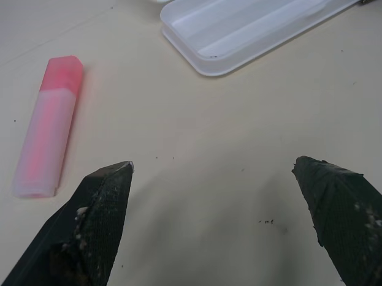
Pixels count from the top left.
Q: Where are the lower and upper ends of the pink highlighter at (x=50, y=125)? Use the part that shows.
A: (x=33, y=198) and (x=67, y=54)
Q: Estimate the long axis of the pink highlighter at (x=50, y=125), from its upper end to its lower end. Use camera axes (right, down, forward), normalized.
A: x=0.04, y=0.89, z=-0.45
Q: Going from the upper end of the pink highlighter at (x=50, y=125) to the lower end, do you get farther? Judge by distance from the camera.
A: no
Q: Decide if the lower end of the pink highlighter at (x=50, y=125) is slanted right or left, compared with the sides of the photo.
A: left
